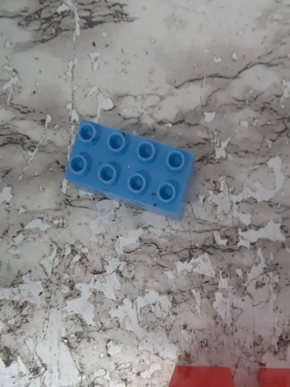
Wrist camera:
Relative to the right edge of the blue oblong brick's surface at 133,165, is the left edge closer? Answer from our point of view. Nope
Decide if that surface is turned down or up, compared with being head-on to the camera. Up
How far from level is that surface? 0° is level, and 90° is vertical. 1 degree
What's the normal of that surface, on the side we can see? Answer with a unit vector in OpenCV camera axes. [-0.18, -0.25, -0.95]
